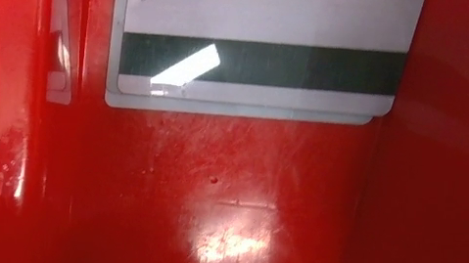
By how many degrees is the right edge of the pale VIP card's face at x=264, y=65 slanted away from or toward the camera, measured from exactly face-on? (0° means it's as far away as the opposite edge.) away by 20°
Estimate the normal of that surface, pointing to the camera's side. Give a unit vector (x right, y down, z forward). (0.29, 0.08, -0.95)
